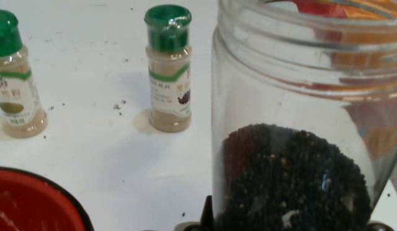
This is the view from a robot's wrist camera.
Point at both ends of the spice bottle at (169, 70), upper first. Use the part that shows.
(168, 5) and (170, 131)
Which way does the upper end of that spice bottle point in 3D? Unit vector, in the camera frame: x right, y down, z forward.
(0.04, -0.81, -0.59)
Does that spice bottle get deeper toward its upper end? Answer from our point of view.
no
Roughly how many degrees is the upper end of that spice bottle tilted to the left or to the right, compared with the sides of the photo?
1 degree to the left
